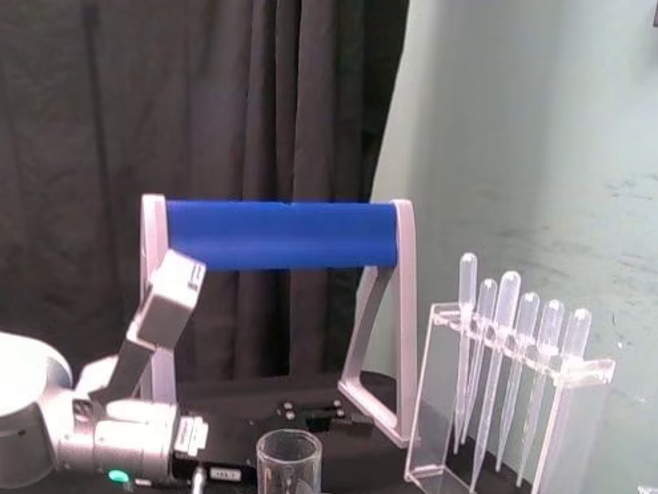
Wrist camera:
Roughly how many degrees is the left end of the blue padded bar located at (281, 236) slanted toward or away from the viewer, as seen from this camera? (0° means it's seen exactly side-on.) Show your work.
Ends: left (167, 237); right (397, 236)
Axis, right to left (right, down, forward): [-0.89, 0.00, -0.46]
Result: 23 deg toward
